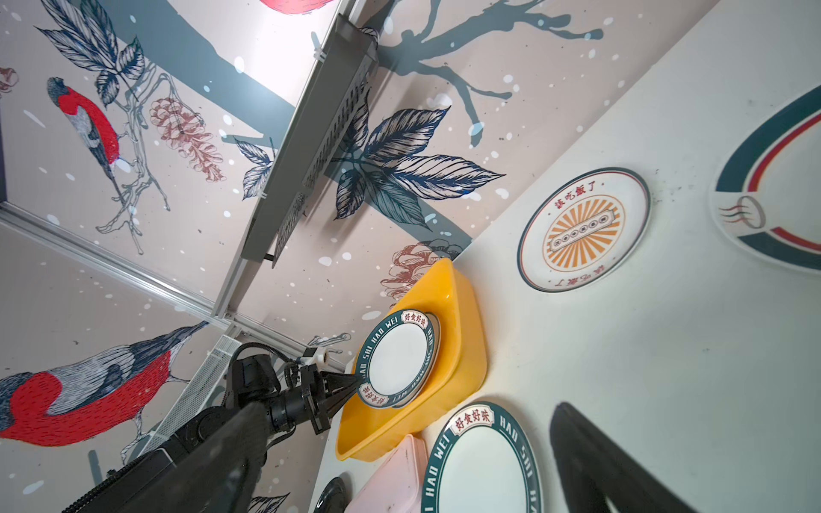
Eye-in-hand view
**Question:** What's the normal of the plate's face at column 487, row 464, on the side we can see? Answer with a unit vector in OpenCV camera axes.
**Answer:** [-0.82, -0.46, -0.34]

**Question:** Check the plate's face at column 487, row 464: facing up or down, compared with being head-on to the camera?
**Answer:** up

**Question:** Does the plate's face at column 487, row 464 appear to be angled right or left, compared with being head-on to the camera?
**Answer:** left

